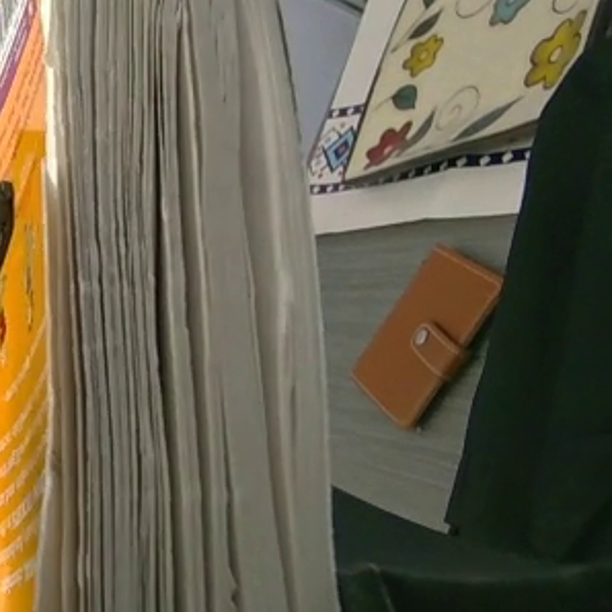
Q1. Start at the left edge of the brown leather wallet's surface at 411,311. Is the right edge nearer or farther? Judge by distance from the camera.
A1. Nearer.

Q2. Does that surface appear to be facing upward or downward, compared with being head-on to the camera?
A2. Up.

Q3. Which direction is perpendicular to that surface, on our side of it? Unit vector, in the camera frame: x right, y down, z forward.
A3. [-0.80, -0.39, -0.46]

